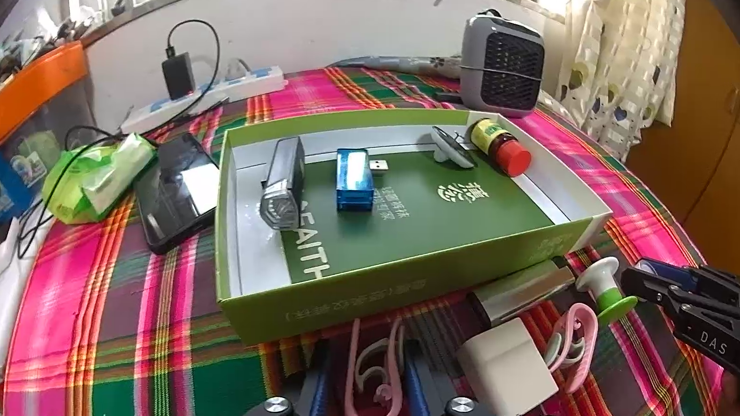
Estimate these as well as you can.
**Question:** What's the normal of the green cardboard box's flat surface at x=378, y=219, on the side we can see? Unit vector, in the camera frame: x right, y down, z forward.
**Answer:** [0.08, -0.76, -0.65]

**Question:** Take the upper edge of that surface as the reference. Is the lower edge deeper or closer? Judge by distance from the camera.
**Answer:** Closer.

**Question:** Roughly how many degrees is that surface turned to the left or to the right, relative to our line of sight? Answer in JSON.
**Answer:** {"direction": "right", "degrees": 9}

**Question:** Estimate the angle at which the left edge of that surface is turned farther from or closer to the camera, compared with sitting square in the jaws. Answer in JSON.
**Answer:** {"direction": "closer", "degrees": 3}

